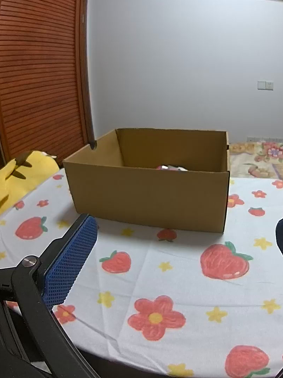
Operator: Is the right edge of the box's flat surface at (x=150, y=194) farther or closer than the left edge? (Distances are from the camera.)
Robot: Closer.
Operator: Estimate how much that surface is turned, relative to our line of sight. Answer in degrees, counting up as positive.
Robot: -36
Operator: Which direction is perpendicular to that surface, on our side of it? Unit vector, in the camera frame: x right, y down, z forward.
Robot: x=-0.33, y=0.54, z=-0.78
